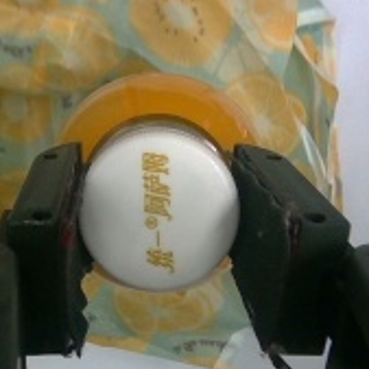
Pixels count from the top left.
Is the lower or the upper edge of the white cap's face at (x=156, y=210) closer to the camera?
the upper edge
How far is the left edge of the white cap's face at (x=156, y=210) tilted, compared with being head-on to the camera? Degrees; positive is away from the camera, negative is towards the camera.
0
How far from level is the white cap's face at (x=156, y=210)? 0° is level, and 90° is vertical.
7 deg
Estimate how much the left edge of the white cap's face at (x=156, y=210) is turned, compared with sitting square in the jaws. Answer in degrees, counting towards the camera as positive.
-5
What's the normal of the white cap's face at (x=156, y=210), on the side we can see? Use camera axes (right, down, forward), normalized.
x=0.06, y=0.21, z=-0.98
